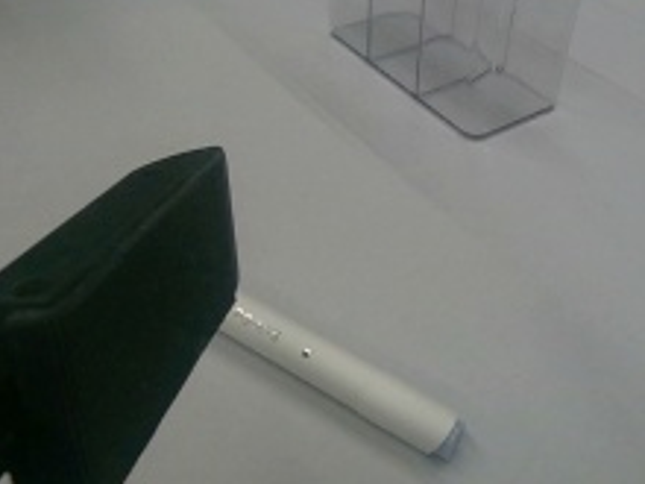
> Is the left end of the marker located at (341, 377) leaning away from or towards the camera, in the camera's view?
away from the camera
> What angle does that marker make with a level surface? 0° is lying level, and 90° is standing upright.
1°
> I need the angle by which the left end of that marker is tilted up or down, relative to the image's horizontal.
up by 29°
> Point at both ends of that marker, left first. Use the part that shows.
(227, 312) and (457, 442)
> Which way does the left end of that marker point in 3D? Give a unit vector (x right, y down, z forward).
(-0.81, -0.41, 0.41)
